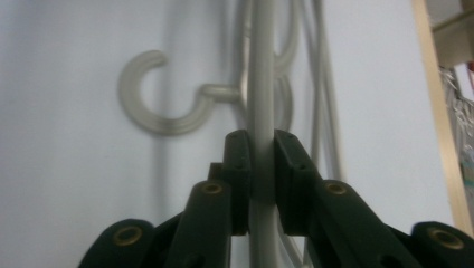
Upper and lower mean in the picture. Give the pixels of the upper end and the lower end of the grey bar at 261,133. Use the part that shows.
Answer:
258,0 and 264,267
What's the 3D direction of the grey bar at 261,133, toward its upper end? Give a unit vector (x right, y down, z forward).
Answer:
[-0.01, -0.99, 0.14]
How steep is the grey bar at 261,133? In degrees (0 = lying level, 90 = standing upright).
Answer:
4°.
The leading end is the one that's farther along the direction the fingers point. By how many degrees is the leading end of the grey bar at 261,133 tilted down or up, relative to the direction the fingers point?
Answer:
Up by 64°.
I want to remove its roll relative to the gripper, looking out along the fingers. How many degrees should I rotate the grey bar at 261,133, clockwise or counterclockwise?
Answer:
Turn it clockwise by 1°.
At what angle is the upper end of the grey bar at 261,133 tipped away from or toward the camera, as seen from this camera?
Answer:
Away by 10°.
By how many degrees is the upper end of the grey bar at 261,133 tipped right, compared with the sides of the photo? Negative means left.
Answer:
-1
